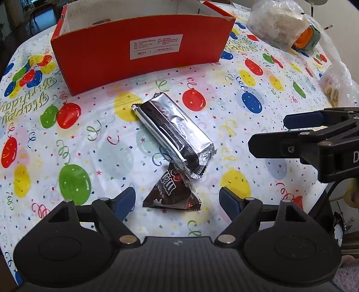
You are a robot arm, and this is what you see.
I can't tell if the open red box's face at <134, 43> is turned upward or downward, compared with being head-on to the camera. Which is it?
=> down
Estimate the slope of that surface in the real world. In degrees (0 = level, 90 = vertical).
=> 88 degrees
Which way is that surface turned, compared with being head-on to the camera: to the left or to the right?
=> right
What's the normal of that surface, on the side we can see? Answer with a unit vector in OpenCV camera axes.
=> x=0.42, y=0.86, z=-0.28
